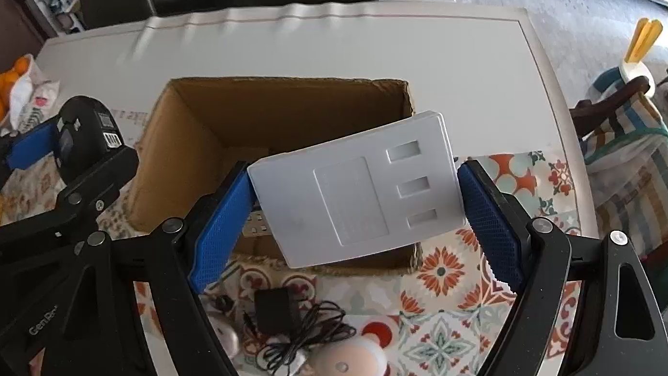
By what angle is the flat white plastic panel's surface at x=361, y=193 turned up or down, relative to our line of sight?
22° down.
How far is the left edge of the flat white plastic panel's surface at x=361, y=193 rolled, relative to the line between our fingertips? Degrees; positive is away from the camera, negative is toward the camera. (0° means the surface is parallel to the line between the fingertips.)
1
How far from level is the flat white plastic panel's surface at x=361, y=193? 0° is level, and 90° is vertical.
37°.
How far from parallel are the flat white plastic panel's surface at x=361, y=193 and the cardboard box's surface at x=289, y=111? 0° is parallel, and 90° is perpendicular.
53°.
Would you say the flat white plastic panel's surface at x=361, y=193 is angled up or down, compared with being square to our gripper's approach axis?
Up.
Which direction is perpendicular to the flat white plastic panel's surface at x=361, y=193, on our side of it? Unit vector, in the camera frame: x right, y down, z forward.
x=-0.10, y=0.36, z=-0.93
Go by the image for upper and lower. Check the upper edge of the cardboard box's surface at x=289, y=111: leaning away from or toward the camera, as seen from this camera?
Toward.
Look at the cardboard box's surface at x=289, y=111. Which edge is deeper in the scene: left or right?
Left.
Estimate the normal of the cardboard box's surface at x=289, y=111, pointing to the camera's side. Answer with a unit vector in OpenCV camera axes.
x=-0.11, y=0.96, z=-0.27
